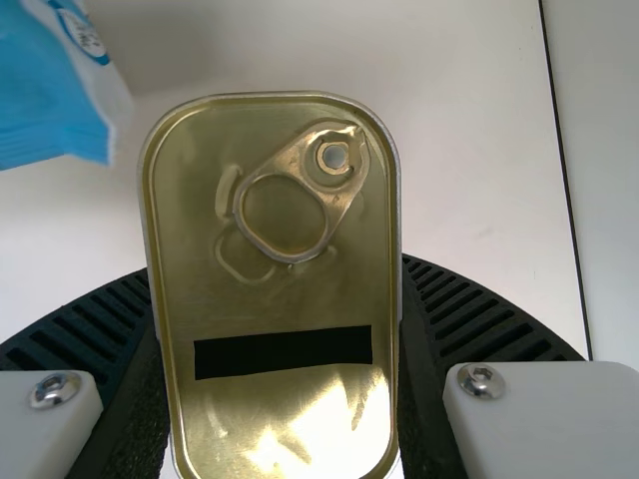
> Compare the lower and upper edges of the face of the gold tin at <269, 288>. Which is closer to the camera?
The upper edge.
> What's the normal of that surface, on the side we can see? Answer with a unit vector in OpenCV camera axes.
[0.10, 0.14, -0.98]
